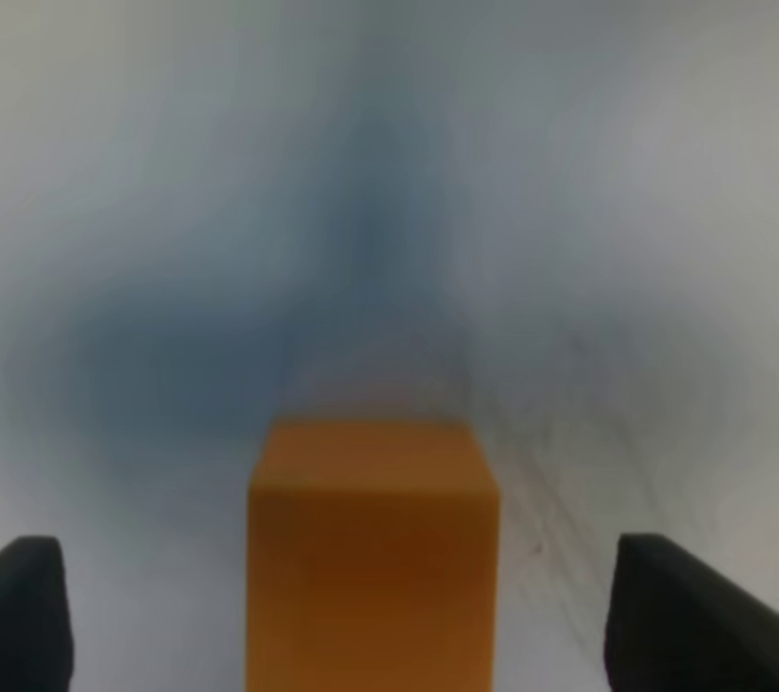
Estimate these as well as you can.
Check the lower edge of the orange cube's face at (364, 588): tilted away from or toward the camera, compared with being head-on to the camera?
away
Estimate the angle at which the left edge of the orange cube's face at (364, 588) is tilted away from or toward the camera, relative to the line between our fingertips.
1 degree away
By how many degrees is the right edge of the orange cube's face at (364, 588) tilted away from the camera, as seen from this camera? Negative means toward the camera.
2
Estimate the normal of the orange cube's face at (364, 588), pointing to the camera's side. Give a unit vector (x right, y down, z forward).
[0.06, 0.15, -0.99]
